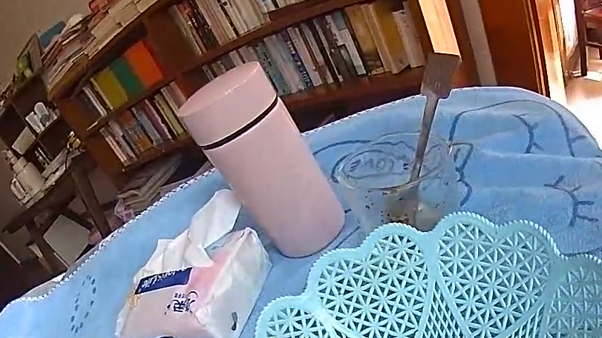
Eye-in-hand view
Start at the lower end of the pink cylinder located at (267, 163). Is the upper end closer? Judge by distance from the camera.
yep
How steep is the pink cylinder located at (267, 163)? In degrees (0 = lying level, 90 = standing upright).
88°
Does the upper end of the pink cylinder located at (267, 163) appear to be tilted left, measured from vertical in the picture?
yep
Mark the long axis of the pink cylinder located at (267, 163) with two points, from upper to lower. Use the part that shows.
(214, 78) and (321, 249)
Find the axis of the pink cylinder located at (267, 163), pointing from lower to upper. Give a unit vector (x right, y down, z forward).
(-0.44, -0.76, -0.48)
